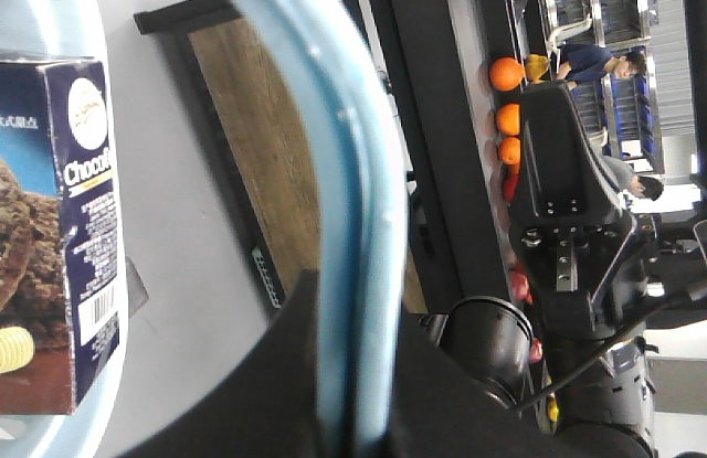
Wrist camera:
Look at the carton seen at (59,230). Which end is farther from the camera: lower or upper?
the lower end
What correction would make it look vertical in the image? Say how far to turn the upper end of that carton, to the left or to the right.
turn it 1 deg to the right
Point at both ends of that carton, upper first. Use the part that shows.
(56,56) and (63,414)
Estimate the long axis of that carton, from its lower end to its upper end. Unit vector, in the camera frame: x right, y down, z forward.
x=0.08, y=-0.96, z=-0.28
